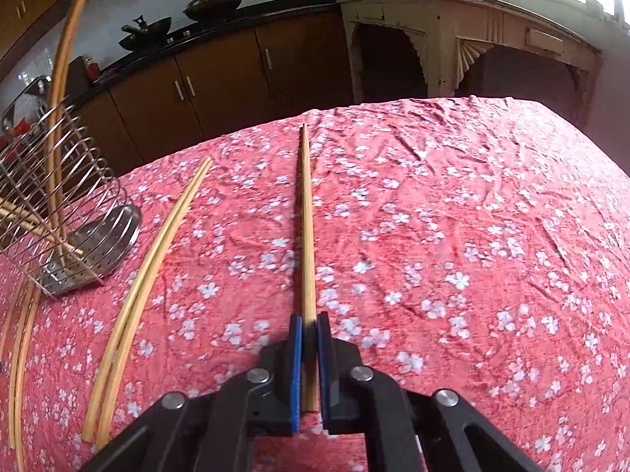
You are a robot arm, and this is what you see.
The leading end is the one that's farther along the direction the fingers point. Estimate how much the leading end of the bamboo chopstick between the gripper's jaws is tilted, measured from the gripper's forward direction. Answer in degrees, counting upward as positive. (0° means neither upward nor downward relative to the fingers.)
35

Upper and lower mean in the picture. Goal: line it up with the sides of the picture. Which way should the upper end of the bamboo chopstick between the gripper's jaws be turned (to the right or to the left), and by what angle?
turn it 1 deg to the right

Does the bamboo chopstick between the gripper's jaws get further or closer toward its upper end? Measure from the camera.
further

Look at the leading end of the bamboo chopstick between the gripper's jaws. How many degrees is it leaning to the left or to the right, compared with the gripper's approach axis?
1 deg to the left

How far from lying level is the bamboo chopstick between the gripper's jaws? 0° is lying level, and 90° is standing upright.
1 deg

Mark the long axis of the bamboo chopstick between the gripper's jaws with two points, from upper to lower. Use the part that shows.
(x=305, y=123) and (x=310, y=411)

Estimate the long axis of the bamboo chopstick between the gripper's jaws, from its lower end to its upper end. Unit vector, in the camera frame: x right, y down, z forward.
[-0.03, -0.72, 0.70]

